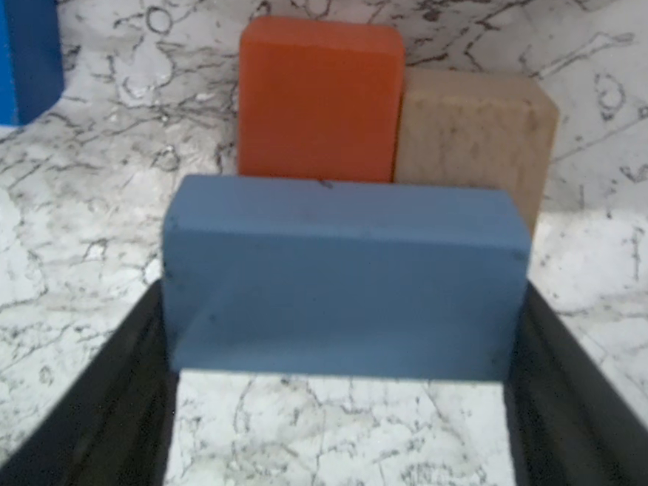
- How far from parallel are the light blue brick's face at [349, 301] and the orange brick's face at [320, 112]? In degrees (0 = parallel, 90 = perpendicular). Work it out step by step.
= Normal (right, down, forward): (-0.05, 0.60, -0.80)
Other normal: (-0.06, 0.62, -0.78)
Result: 1°.
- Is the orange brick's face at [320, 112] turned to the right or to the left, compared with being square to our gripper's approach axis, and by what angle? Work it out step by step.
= Normal (right, down, forward): (-0.06, 0.62, -0.78)
Fingers: (0.02, -0.76, 0.66)
Result: 2° left.
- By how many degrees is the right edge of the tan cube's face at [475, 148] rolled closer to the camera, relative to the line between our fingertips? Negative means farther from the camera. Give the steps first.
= Normal (right, down, forward): (-0.07, 0.62, -0.78)
Line between the fingertips: (1.00, 0.00, -0.03)
Result: 2
